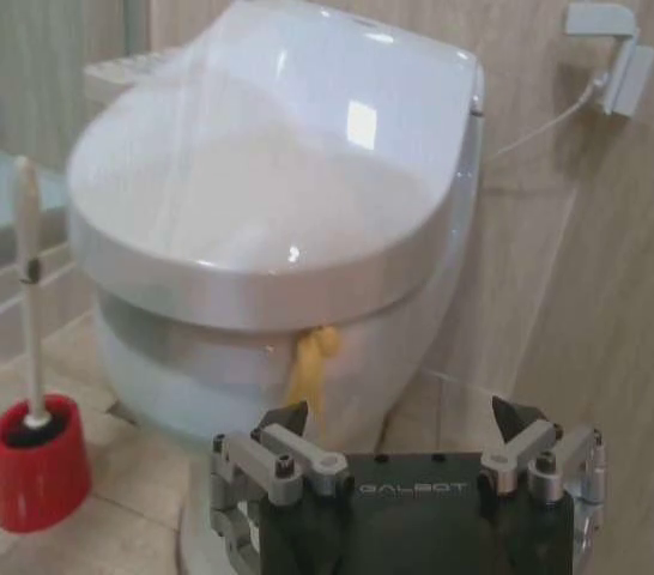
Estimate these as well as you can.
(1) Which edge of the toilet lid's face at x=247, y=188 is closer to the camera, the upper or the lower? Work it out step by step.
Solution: Normal (right, down, forward): x=0.07, y=-0.77, z=-0.64
Result: The lower edge.
